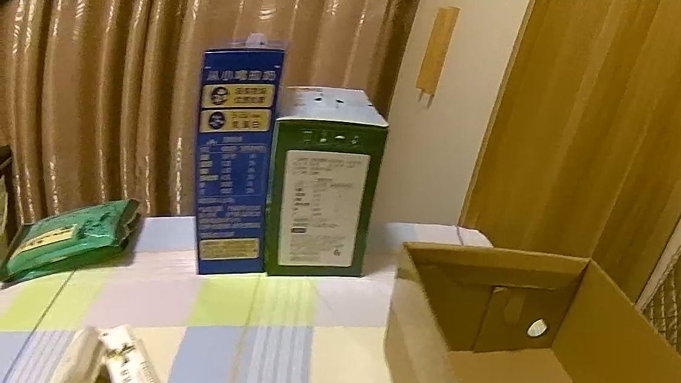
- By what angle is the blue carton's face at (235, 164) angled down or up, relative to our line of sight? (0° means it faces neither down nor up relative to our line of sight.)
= 17° down
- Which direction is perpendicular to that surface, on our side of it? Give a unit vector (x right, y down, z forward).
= (0.09, 0.36, -0.93)
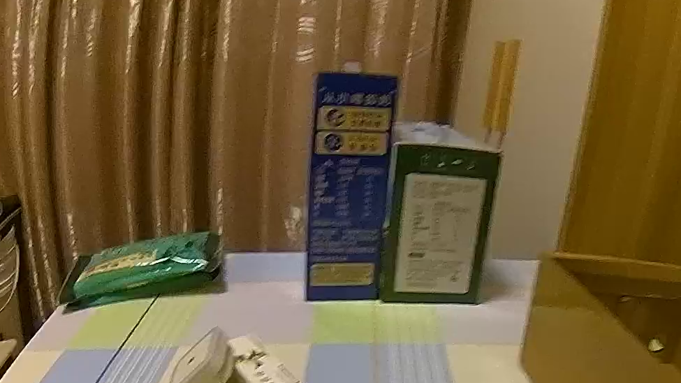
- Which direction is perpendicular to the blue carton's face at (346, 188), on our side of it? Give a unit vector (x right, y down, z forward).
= (0.06, 0.22, -0.97)
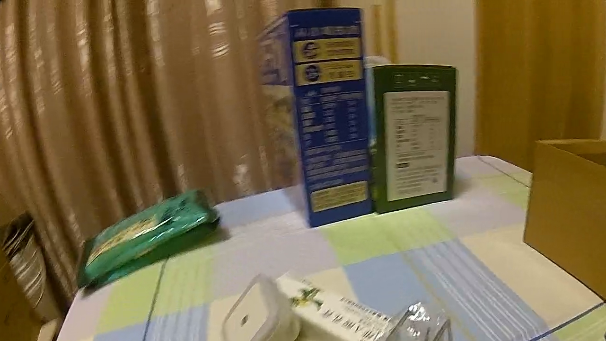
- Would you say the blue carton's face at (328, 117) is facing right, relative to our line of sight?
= Yep
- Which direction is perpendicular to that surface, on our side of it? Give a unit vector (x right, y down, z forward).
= (0.25, 0.24, -0.94)
